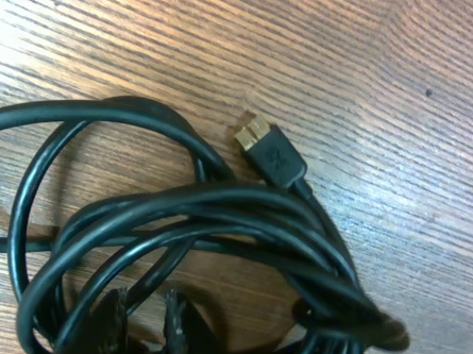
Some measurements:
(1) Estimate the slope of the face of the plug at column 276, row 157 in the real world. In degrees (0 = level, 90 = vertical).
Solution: 17°
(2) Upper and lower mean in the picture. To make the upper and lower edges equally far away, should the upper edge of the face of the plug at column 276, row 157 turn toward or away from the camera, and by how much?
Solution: Turn it 2° away from the camera
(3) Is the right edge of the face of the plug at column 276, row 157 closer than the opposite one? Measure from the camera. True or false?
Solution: False
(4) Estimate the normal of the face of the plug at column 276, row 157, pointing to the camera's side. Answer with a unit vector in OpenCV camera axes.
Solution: [0.14, 0.09, -0.99]
